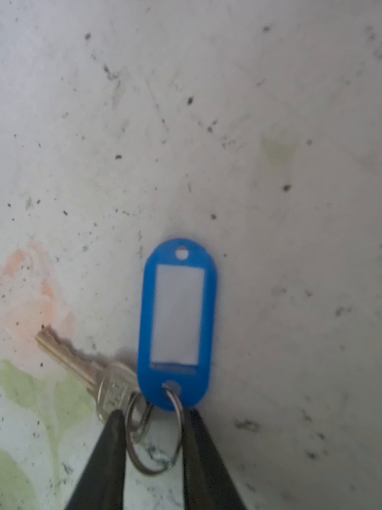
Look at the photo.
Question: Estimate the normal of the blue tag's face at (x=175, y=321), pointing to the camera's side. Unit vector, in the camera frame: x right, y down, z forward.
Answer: [-0.20, 0.06, -0.98]

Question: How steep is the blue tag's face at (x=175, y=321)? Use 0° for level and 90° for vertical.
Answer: 7 degrees

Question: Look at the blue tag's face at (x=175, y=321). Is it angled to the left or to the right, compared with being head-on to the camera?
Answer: left

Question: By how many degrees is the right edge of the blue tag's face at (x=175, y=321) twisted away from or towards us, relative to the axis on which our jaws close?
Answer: towards by 19 degrees

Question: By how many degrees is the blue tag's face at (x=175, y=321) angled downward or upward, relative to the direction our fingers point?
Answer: up by 24 degrees

